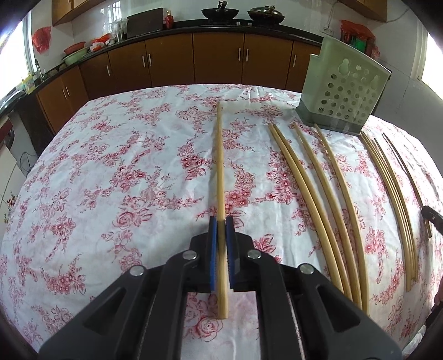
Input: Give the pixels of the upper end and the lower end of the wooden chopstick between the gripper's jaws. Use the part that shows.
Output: (x=218, y=101) and (x=223, y=319)
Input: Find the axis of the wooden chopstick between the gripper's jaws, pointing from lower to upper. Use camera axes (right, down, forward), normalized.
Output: (-0.02, -0.79, 0.62)
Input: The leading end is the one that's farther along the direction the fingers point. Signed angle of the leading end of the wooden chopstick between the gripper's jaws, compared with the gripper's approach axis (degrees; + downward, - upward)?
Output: -37
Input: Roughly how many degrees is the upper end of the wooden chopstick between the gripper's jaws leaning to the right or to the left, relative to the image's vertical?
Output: Left by 1°
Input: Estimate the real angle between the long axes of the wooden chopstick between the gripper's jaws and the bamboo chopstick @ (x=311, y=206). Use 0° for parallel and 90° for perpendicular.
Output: 7°
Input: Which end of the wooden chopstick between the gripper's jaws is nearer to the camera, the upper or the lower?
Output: Lower
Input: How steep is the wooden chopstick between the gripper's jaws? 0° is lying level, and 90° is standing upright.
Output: 0°
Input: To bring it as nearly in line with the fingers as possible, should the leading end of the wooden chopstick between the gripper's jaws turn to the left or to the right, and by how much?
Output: Turn it right by 1°
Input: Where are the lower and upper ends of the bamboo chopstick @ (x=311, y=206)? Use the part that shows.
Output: (x=338, y=293) and (x=269, y=123)
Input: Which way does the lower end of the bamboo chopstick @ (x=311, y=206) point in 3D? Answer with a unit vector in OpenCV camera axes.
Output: (0.14, 0.79, -0.60)
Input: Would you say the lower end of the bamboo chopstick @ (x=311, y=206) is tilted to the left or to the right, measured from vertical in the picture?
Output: Right
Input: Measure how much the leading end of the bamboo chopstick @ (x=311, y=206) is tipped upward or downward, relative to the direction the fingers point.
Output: Up by 38°
